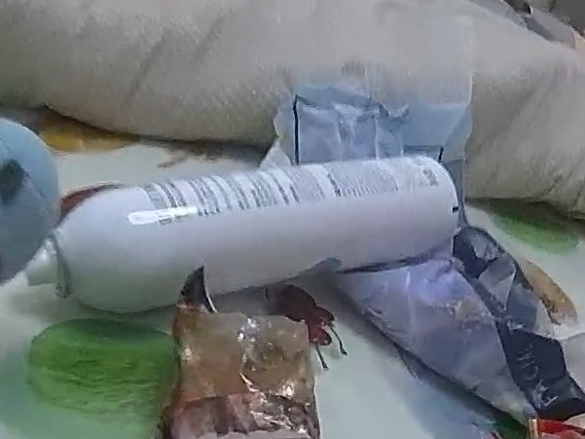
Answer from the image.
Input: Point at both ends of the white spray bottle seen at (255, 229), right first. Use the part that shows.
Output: (461, 201) and (50, 266)
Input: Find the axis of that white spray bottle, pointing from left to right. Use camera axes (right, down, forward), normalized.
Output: [0.85, -0.13, 0.51]
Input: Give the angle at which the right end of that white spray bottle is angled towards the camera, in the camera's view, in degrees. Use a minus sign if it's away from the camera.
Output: -30
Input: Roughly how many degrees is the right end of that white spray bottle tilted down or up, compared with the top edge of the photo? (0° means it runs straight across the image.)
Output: 9 deg up.
